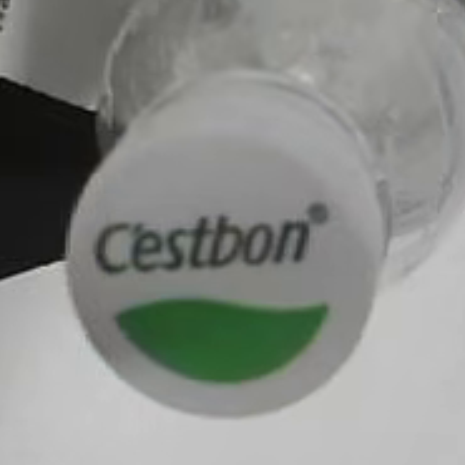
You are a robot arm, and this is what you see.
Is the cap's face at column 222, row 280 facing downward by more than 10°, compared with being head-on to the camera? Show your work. Normal (right, down, forward): x=-0.17, y=0.28, z=-0.95
Result: Yes
